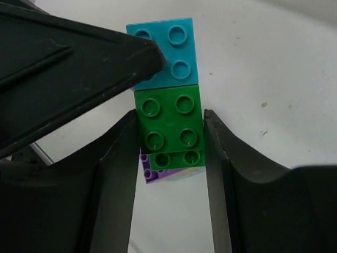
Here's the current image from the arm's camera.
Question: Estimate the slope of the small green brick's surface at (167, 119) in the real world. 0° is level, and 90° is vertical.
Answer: 36°

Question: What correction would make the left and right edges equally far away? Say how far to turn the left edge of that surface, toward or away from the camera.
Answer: turn it 6° toward the camera

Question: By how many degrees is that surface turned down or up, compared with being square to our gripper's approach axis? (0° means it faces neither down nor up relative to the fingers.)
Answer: 45° up

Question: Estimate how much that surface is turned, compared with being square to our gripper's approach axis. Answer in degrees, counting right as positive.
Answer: -3

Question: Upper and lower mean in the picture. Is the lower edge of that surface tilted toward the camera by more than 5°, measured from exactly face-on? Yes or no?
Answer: no

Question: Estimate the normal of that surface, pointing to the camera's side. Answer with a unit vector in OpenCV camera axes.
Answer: x=-0.09, y=0.25, z=-0.96

